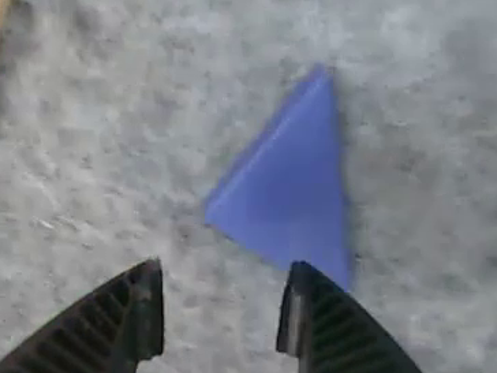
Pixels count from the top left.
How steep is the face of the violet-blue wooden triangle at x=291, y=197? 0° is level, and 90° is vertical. 1 degree
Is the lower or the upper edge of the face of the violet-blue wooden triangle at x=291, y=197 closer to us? upper
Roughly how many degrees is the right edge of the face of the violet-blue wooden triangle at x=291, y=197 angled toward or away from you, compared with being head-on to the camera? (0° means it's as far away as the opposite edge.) 3 degrees away
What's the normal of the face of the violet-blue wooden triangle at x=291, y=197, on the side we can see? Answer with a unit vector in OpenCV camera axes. [-0.01, 0.50, -0.86]
